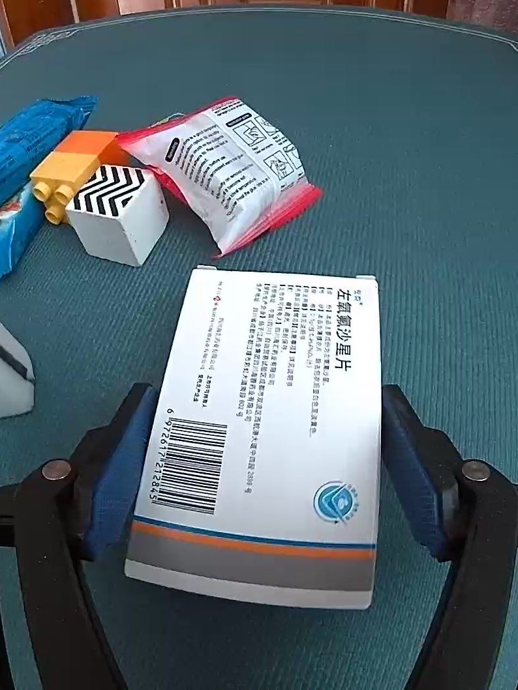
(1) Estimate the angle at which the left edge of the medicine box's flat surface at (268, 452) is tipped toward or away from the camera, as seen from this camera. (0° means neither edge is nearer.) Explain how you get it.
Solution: Normal (right, down, forward): [-0.06, -0.47, -0.88]
Result: 2 deg away
